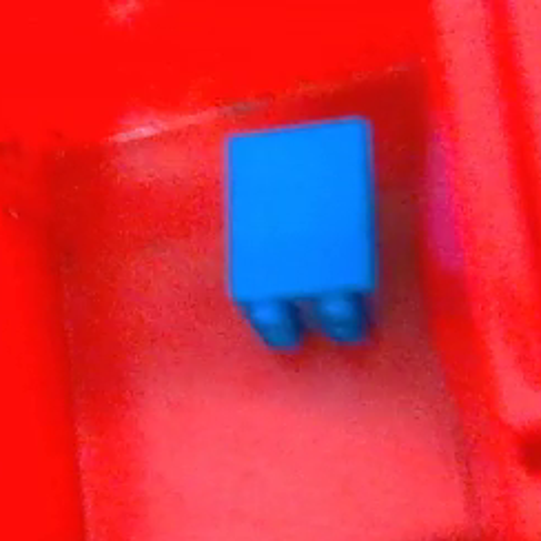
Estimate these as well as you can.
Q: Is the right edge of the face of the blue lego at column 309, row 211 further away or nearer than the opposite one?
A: nearer
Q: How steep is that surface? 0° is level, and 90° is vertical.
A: 3°
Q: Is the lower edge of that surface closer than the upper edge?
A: yes
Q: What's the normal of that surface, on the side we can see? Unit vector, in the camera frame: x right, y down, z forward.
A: (-0.22, -0.28, -0.93)
